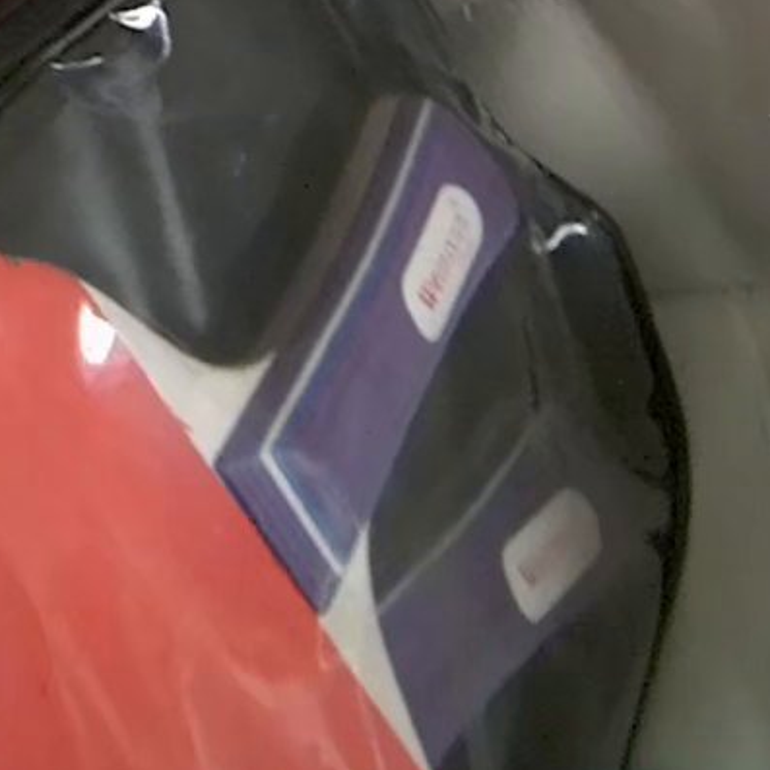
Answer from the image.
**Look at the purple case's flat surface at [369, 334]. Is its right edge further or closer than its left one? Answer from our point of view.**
Further.

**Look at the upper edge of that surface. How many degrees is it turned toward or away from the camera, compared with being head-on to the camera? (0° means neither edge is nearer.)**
2° away.

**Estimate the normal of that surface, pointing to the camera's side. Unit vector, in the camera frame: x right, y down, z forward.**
[0.80, 0.00, -0.60]

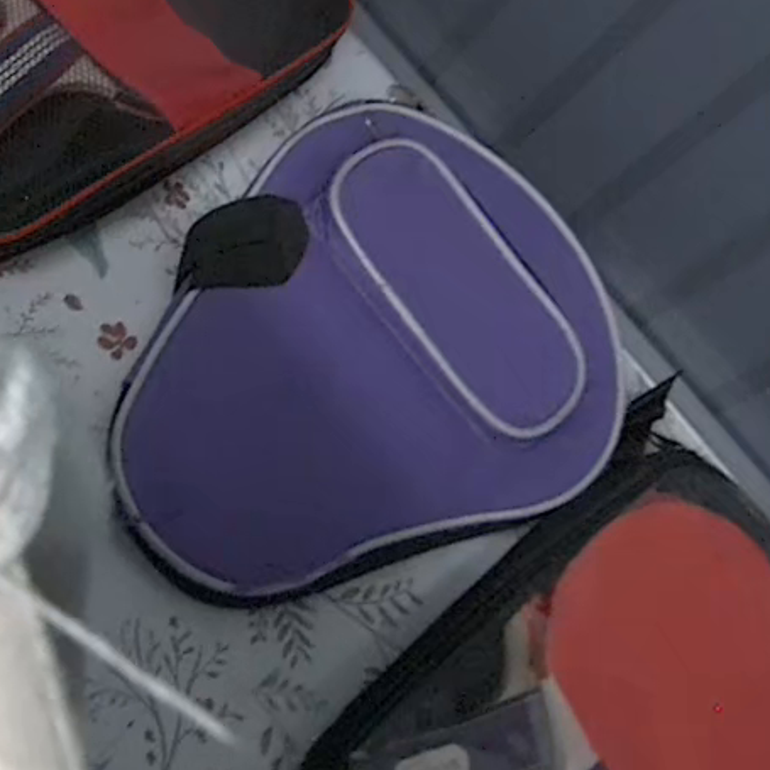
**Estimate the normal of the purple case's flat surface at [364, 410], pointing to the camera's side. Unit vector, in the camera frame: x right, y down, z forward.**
[0.46, -0.40, -0.79]

